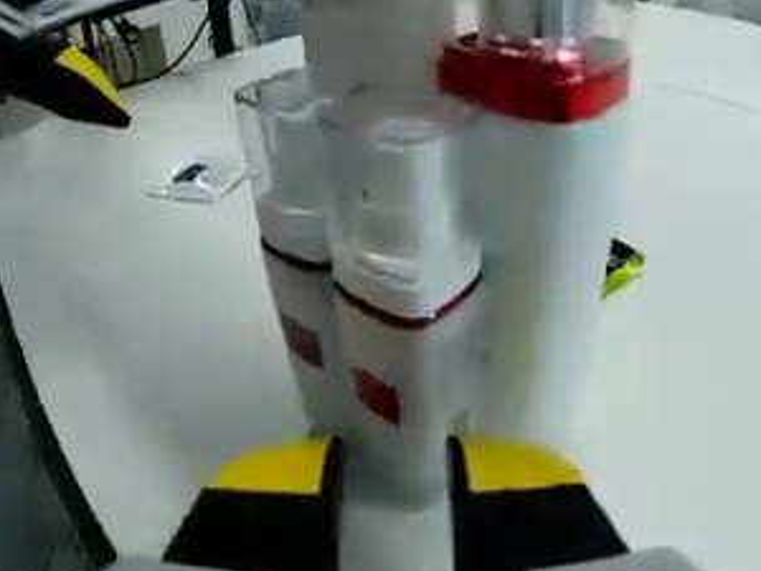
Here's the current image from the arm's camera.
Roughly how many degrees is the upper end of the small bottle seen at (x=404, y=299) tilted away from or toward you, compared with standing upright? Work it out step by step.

Ends: upper (x=404, y=91); lower (x=404, y=506)
Axis, lower to upper (right, down, forward): (-0.02, -0.83, -0.56)
Up: (-0.08, -0.77, -0.63)
Result: Away from me by 5°

